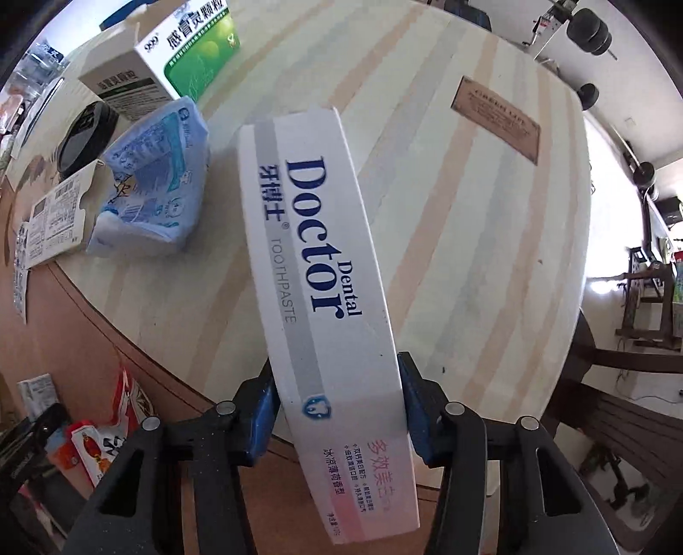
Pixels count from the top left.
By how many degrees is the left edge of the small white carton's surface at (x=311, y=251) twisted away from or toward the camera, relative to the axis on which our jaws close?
toward by 3°
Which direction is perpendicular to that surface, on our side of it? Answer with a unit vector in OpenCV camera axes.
(0.08, -0.02, -1.00)
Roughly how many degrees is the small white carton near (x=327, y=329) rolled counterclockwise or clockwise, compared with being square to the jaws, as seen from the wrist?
counterclockwise by 13°
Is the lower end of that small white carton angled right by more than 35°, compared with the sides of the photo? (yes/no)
no
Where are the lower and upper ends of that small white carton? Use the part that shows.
(x=381, y=539) and (x=282, y=114)
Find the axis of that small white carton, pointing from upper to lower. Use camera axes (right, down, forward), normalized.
(0.22, 0.97, -0.06)
